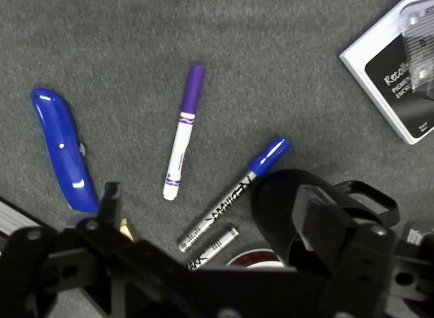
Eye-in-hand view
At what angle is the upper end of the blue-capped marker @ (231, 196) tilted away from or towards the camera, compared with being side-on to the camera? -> towards by 8°
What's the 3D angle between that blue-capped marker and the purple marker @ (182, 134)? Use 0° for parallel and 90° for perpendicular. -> 28°
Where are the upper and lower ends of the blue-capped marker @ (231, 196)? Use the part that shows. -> (286, 140) and (180, 250)
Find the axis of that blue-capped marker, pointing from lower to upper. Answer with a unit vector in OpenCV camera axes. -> [0.67, -0.74, -0.08]
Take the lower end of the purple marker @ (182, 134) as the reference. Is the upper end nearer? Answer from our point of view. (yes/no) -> yes
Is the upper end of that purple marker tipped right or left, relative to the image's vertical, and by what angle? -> right by 13°
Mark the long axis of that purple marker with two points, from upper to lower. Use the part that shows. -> (198, 65) and (167, 199)
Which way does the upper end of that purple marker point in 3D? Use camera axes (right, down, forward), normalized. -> [0.24, -0.95, -0.22]
